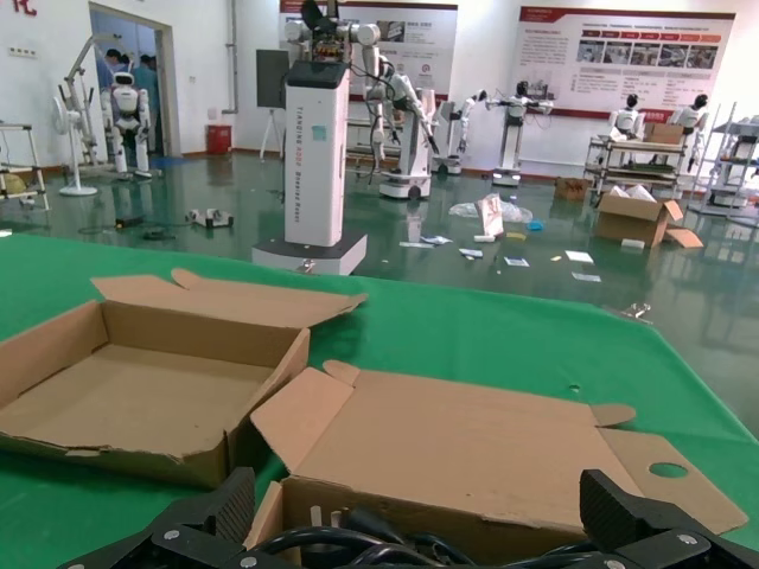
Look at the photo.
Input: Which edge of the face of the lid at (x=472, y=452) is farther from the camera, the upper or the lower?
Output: upper
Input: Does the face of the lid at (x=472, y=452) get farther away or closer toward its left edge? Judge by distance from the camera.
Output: closer
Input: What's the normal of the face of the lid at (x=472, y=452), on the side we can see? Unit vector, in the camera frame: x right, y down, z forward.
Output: [0.10, -0.98, -0.16]
